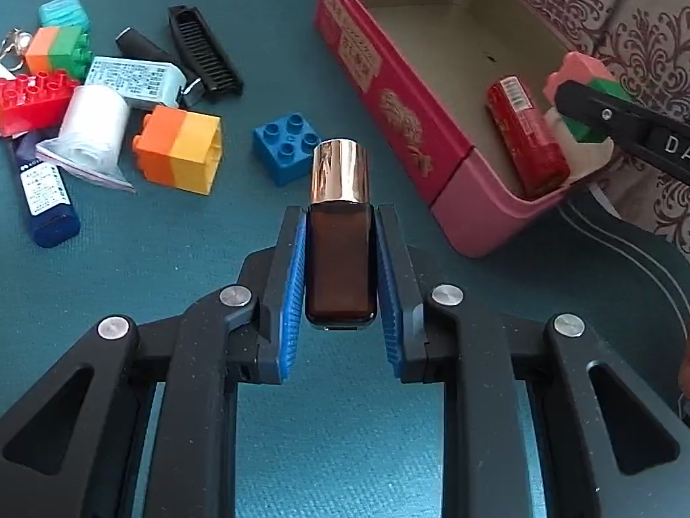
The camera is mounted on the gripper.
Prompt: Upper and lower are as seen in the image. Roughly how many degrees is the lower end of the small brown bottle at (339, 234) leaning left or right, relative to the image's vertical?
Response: 1° left

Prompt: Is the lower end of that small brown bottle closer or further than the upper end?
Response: closer

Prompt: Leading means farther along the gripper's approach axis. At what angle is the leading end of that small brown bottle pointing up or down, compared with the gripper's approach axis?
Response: 39° up

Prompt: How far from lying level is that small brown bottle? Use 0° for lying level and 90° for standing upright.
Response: 8°

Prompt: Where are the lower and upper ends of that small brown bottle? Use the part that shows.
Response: (336, 329) and (341, 138)

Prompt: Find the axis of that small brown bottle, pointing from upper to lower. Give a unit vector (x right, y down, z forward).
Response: [-0.02, 0.97, -0.26]

